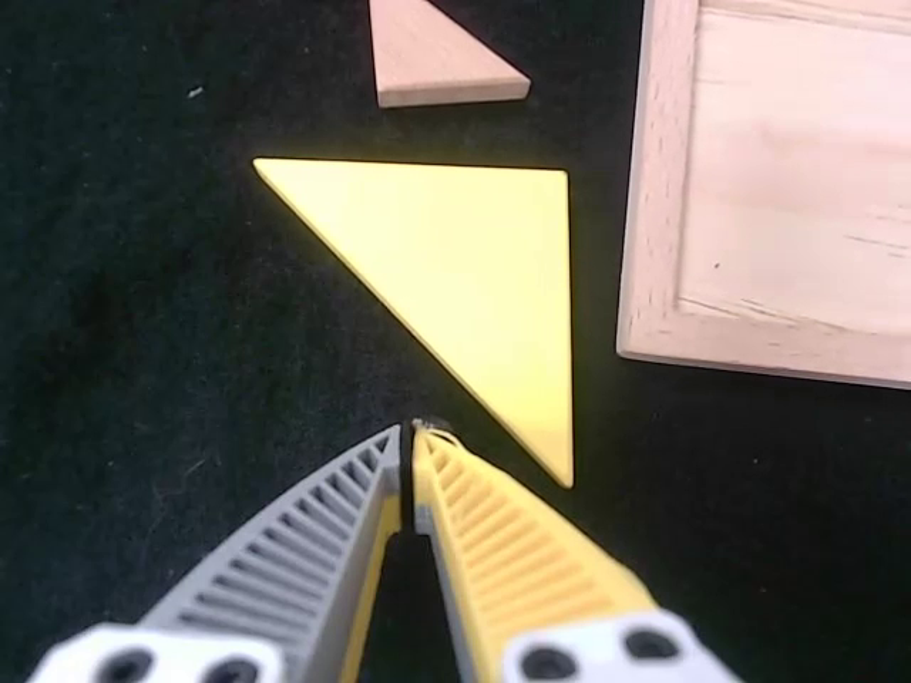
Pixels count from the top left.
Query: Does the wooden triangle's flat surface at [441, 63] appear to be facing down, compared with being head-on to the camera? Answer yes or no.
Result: no
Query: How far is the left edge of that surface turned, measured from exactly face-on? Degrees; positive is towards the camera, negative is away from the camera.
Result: 2
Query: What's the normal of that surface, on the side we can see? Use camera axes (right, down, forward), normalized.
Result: x=0.05, y=-0.18, z=-0.98
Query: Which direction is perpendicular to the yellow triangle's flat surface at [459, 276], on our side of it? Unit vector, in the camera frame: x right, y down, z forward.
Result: x=0.03, y=-0.11, z=-0.99
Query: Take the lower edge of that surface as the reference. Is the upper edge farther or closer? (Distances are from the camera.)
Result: farther
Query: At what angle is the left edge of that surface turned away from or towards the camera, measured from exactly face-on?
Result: towards the camera by 2°
